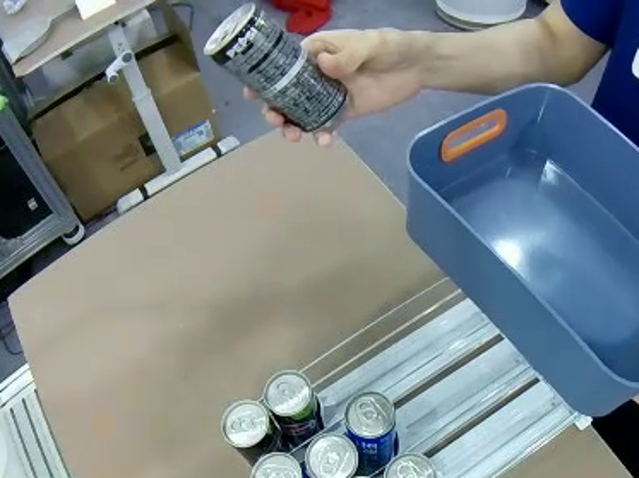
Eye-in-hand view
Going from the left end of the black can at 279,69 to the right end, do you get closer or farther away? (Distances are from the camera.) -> farther away
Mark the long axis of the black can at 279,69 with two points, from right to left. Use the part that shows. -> 335,118 and 222,22
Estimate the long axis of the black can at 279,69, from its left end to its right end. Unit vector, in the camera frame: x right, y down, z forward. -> x=0.63, y=0.43, z=0.65
